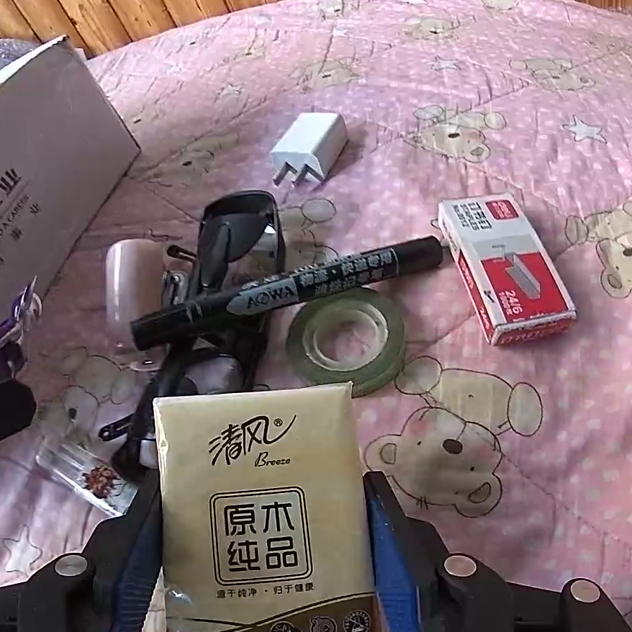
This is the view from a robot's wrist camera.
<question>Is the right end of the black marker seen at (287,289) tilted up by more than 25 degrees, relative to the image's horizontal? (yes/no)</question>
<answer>no</answer>
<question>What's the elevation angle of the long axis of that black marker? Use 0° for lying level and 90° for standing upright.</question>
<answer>13 degrees</answer>
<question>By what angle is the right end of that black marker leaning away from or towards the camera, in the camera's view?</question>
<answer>11 degrees away</answer>
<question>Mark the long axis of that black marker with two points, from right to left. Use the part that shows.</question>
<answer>(443,247) and (132,338)</answer>
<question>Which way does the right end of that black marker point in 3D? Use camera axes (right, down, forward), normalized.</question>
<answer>[0.94, -0.28, 0.21]</answer>
